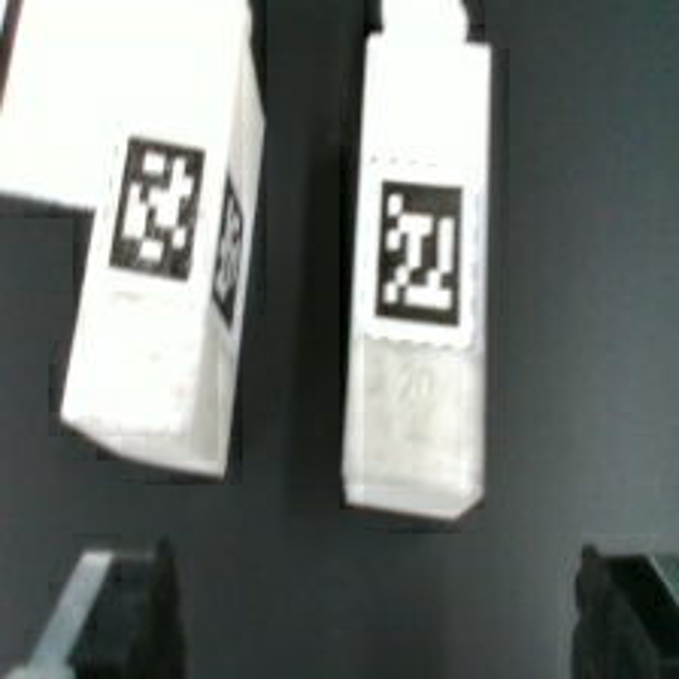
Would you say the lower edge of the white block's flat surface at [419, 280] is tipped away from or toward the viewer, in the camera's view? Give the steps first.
Normal (right, down, forward): [-0.05, -0.27, -0.96]
Result: Toward
